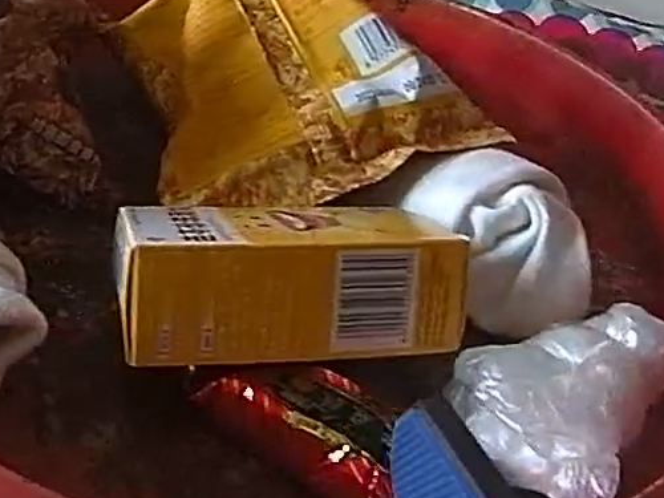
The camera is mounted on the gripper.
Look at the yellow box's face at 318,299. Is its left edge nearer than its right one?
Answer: yes
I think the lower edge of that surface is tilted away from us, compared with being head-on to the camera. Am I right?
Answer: yes
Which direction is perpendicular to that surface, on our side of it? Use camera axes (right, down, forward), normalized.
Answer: (0.35, 0.20, -0.92)
